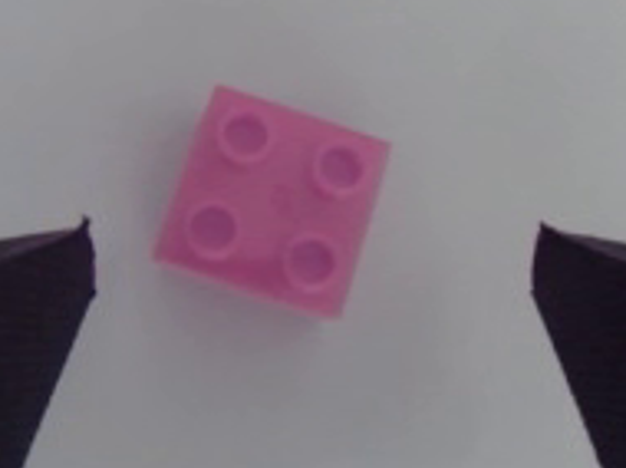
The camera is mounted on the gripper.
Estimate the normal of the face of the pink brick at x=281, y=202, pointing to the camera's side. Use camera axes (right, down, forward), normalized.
[0.13, -0.10, -0.99]
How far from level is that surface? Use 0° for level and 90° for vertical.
1 degree.
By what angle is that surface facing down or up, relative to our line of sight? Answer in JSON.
{"direction": "up", "degrees": 8}
